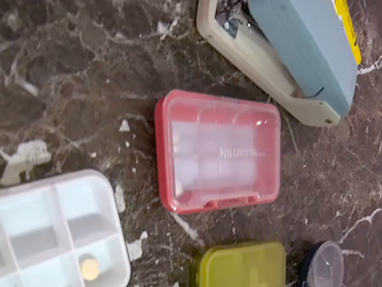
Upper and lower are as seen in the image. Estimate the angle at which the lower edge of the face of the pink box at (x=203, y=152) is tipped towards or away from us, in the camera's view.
towards by 6°
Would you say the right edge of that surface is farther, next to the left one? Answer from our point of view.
yes
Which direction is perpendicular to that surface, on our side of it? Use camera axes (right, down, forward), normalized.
[0.62, -0.10, -0.78]
